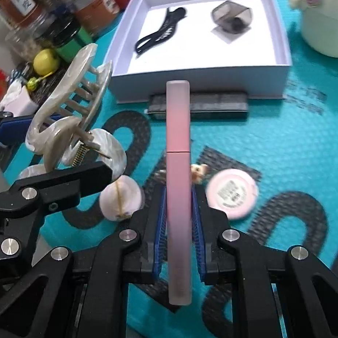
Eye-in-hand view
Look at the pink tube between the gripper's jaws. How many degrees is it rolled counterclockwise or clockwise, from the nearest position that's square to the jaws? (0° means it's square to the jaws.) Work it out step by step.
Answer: Ends: upper [177, 80]; lower [180, 305]
Axis, lower to upper (right, down, forward): x=-0.01, y=-1.00, z=0.00
Fingers: x=0.04, y=-0.41, z=0.91
Result: 1 degree CCW
